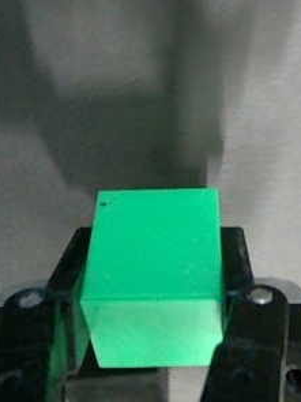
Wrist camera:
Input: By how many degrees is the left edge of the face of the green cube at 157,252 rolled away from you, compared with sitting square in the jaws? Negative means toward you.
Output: -1
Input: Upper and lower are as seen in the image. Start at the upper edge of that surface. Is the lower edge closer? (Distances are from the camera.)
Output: Yes
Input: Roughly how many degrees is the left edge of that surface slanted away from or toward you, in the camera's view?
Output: Away by 4 degrees
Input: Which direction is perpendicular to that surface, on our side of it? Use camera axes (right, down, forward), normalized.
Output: x=-0.06, y=-0.60, z=-0.79
